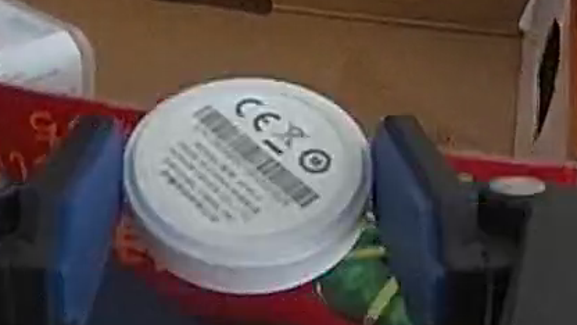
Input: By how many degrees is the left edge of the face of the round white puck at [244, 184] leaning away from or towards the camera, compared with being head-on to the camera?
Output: Away from the camera by 5 deg
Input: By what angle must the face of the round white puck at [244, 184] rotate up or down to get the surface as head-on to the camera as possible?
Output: Turn it down by 37 deg
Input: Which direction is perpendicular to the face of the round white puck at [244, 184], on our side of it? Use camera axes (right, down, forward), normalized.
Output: x=-0.05, y=-0.62, z=-0.78
